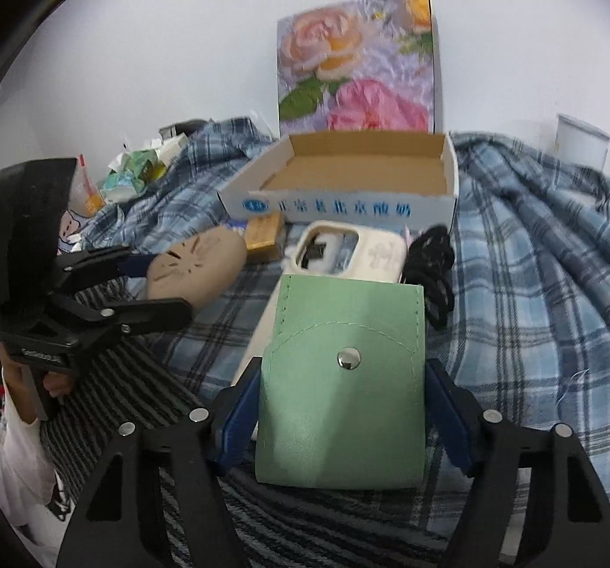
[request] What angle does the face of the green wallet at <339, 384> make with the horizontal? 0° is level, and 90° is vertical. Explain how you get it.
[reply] Normal (right, down, forward): (-0.09, -0.49, -0.87)
Up: (-0.23, -0.68, -0.70)
Result: 16°
